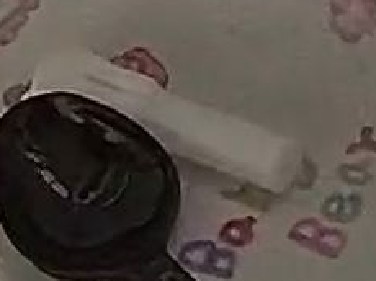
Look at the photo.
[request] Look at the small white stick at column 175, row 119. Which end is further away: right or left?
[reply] Left
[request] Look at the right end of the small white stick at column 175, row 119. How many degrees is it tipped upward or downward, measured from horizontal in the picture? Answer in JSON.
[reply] {"direction": "down", "degrees": 27}
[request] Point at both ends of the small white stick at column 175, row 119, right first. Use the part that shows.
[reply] column 307, row 186 and column 43, row 50
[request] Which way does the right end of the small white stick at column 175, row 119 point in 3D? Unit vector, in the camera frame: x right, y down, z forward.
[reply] (0.79, 0.41, -0.45)
